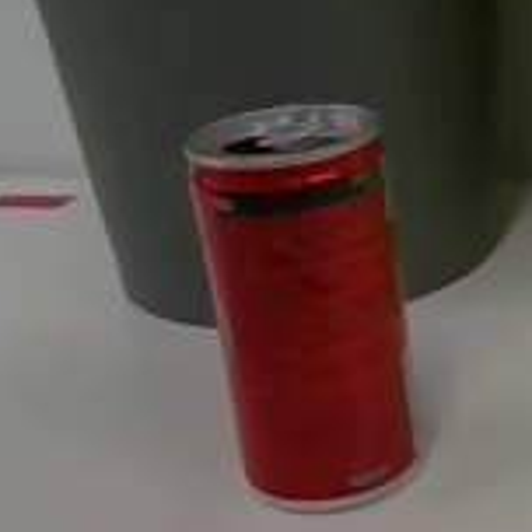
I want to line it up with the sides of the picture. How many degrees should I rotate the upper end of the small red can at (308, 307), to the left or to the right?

turn it right by 10°

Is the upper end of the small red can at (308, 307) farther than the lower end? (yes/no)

no

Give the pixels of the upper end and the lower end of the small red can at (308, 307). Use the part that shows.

(273, 108) and (345, 506)

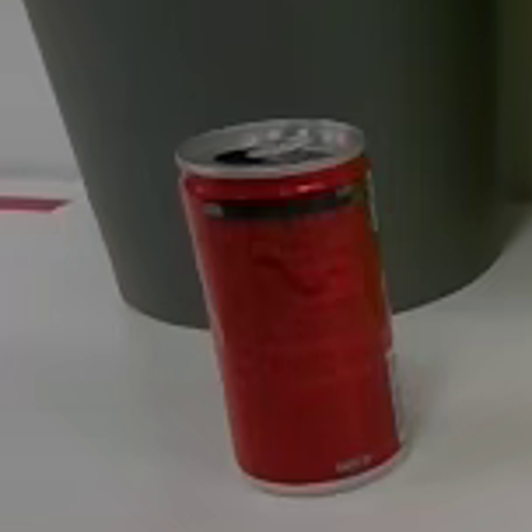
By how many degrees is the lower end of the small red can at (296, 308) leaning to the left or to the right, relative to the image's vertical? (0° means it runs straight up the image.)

right by 8°

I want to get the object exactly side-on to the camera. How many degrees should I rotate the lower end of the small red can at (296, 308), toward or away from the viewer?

turn it toward the viewer by 22°

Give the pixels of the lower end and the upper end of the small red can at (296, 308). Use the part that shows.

(323, 490) and (269, 120)

